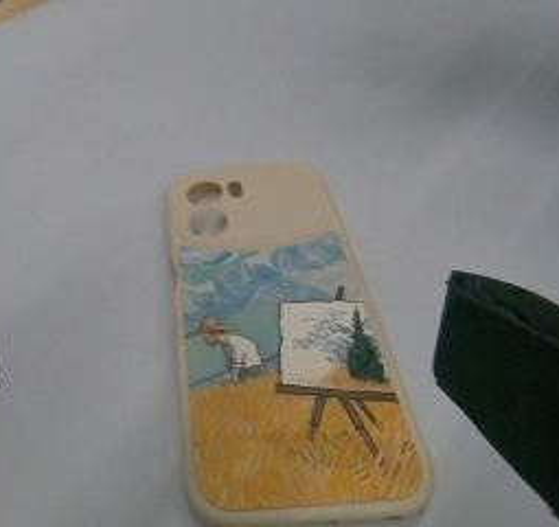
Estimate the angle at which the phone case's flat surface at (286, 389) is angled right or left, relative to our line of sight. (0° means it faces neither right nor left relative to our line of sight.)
6 degrees right
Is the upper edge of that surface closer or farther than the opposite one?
Farther
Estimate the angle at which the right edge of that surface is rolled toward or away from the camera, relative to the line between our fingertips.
7 degrees toward
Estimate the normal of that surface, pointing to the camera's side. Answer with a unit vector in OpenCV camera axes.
x=0.07, y=-0.63, z=-0.78
